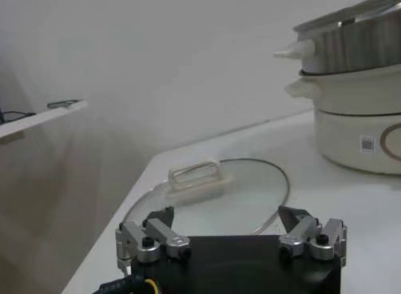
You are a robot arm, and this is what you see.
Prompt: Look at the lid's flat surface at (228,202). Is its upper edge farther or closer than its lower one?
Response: farther

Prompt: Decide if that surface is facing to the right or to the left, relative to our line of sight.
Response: left

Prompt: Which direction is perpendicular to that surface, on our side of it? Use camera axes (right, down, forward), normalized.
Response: (-0.31, -0.90, -0.30)

